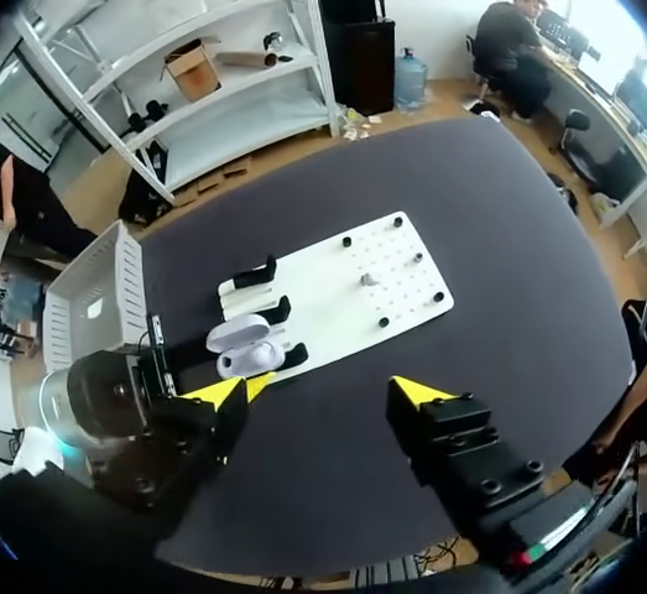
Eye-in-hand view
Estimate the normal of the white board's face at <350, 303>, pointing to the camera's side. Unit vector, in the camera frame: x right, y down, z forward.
x=-0.14, y=-0.28, z=-0.95
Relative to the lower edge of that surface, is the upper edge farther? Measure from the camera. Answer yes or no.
Yes.
